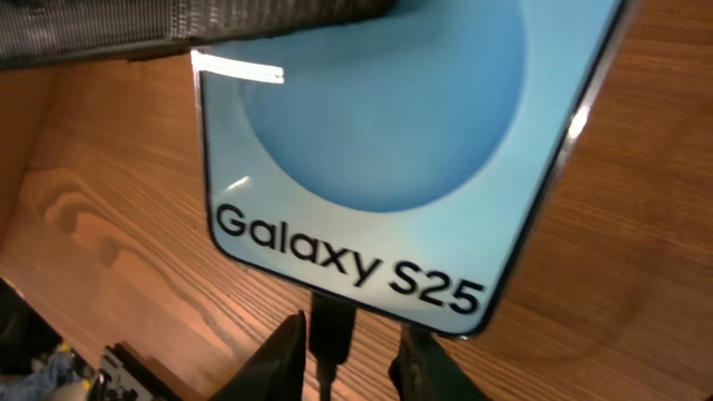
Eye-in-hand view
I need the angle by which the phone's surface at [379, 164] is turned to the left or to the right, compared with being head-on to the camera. 16 degrees to the left
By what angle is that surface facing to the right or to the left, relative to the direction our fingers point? 18 degrees to the left
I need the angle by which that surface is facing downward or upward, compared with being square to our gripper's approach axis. 0 degrees
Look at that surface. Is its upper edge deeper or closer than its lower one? Closer
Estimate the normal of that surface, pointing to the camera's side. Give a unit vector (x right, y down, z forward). x=-0.31, y=0.39, z=-0.86
